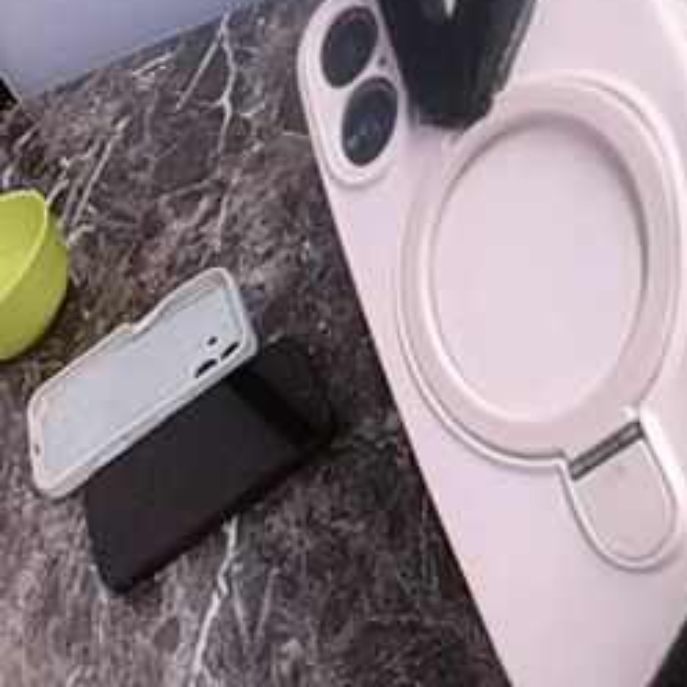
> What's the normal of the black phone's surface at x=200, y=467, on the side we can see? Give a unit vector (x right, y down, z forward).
(-0.49, -0.56, -0.67)
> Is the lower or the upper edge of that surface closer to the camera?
lower
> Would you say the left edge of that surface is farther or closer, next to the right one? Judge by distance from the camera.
farther
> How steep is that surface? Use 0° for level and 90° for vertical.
0°
